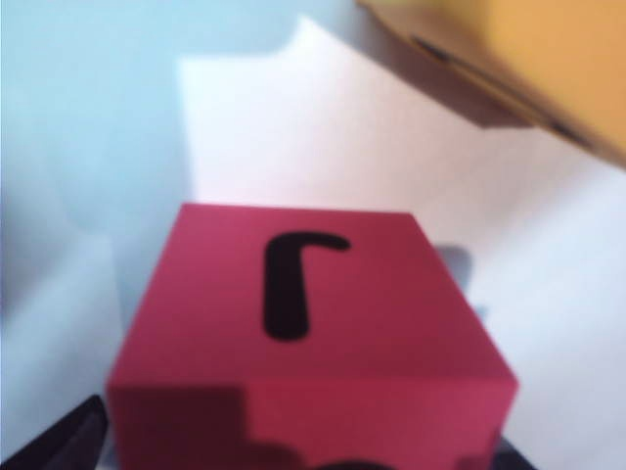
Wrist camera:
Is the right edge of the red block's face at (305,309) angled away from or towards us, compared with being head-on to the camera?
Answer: away
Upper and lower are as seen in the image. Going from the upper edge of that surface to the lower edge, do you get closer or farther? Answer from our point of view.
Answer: closer
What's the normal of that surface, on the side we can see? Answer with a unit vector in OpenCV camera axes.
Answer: x=0.11, y=-0.87, z=-0.48
